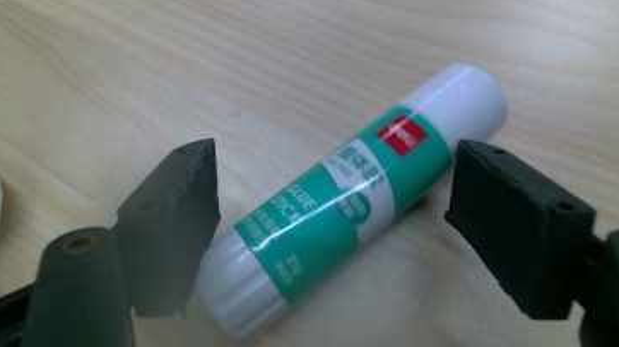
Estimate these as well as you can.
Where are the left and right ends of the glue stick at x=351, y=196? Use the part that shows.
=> x=213, y=316 and x=488, y=75
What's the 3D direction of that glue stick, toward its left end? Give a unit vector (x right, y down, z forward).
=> (-0.76, 0.62, -0.20)
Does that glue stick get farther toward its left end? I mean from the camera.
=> No.
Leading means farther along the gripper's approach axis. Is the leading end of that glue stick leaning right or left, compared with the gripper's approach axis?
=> Right.
